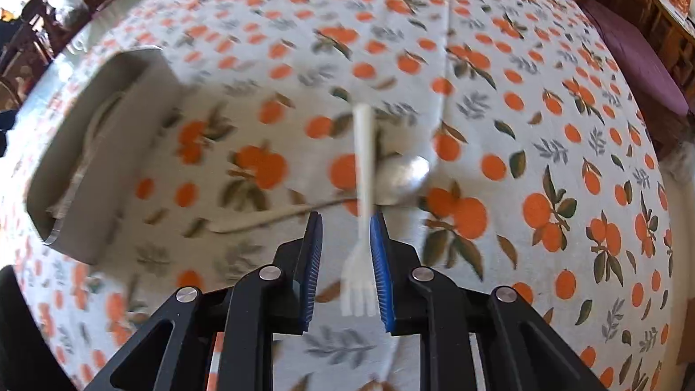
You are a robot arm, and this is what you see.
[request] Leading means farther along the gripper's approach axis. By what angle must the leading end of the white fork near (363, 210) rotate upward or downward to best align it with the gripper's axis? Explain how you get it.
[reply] Ends: upper (367, 103); lower (357, 316)
Axis, lower to upper (right, down, forward): x=0.06, y=-0.94, z=0.34
Fingers: x=-0.01, y=-0.40, z=0.92
Result: turn it 47° down
